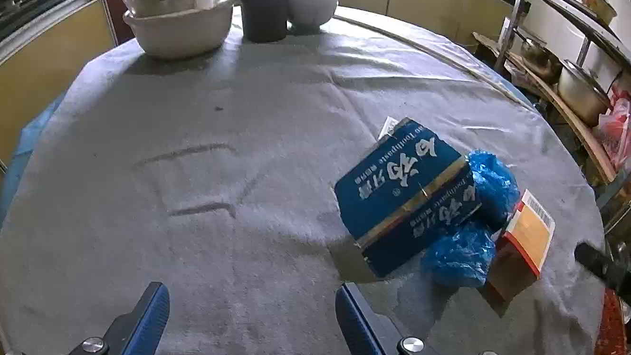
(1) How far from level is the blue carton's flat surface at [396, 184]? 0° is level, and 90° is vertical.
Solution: 39 degrees.
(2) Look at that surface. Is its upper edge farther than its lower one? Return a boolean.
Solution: True
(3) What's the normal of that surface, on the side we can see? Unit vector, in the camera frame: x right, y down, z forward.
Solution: [-0.46, -0.36, -0.82]
